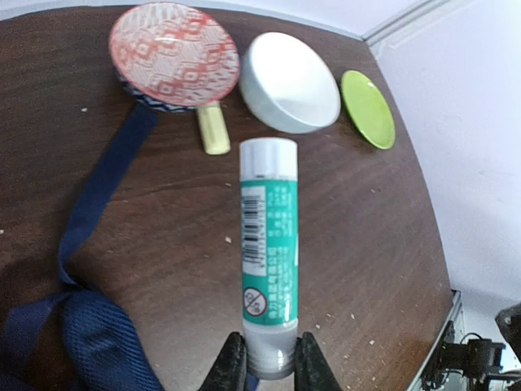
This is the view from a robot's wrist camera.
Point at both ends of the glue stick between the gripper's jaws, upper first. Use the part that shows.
(x=270, y=138) and (x=270, y=379)
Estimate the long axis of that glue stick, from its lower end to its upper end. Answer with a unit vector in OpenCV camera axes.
x=0.00, y=-1.00, z=0.04
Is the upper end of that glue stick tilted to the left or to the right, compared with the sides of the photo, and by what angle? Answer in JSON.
{"direction": "none", "degrees": 0}
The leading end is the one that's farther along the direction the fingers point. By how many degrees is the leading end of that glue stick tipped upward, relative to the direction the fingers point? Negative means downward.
65
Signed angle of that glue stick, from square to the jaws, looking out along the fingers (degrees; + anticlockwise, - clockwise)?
0
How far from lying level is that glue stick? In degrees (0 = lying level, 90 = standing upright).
11°
